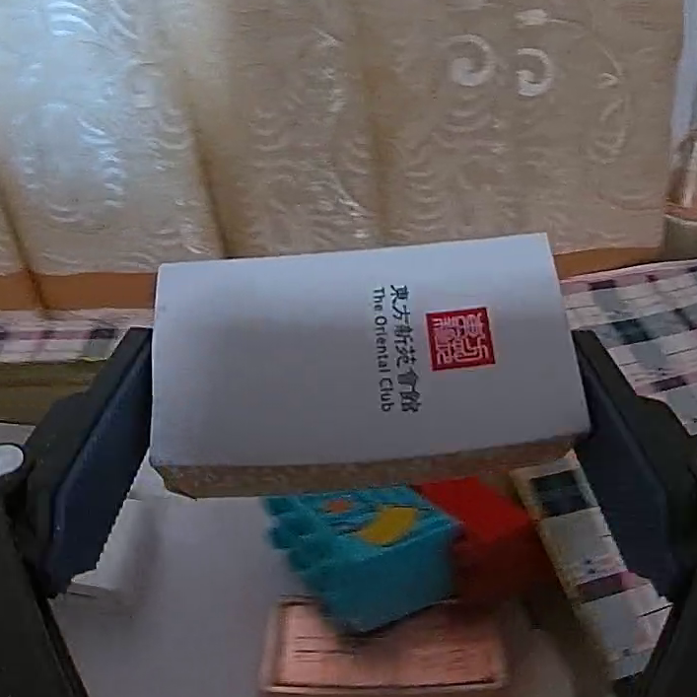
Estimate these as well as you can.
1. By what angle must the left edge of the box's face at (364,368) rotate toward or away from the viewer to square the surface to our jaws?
turn it 6° toward the viewer
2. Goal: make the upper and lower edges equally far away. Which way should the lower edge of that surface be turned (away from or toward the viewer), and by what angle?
turn it 20° away from the viewer
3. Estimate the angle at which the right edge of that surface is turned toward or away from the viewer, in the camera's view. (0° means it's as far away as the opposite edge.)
5° toward
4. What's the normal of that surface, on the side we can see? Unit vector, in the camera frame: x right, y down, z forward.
(-0.11, -0.38, -0.92)
